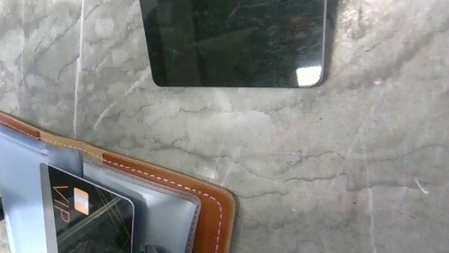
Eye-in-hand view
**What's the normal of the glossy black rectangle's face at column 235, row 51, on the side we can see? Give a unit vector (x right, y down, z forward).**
[-0.52, 0.29, -0.81]

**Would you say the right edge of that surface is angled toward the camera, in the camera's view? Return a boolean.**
true

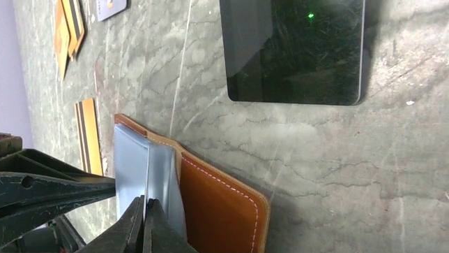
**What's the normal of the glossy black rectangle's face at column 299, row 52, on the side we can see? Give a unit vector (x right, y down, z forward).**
[-0.75, 0.18, -0.64]

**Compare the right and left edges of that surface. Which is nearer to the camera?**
the right edge

